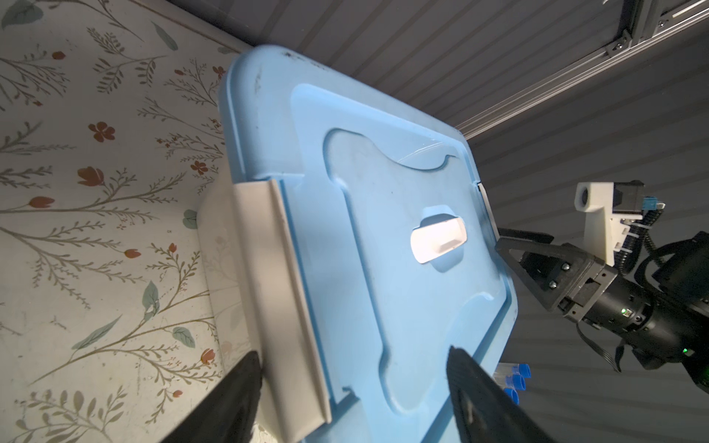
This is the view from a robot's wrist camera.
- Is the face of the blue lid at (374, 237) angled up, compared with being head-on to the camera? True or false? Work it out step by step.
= Normal (right, down, forward): [0.71, -0.24, -0.66]
Result: True
